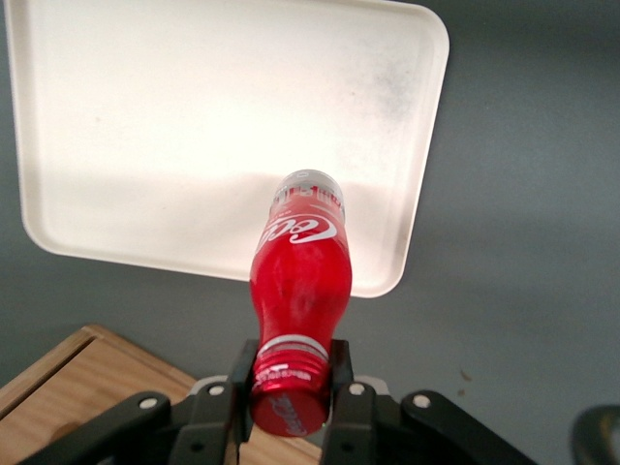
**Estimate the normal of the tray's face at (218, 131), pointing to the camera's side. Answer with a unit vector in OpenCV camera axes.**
x=-0.04, y=0.27, z=-0.96

